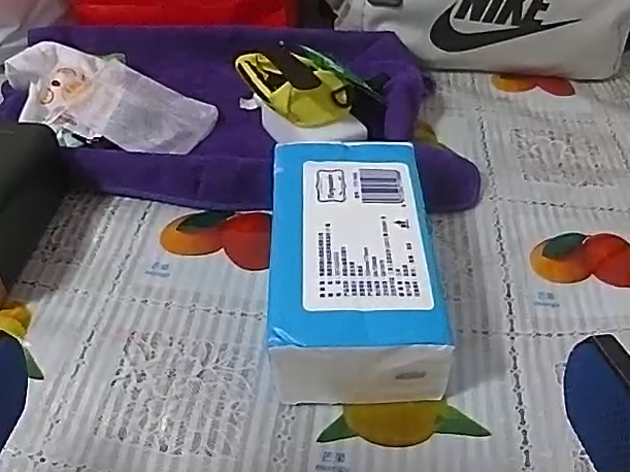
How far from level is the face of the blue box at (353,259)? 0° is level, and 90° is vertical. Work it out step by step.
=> Normal (right, down, forward): x=0.01, y=-0.70, z=-0.72
Up: x=0.00, y=-0.72, z=-0.69
Result: 2 degrees
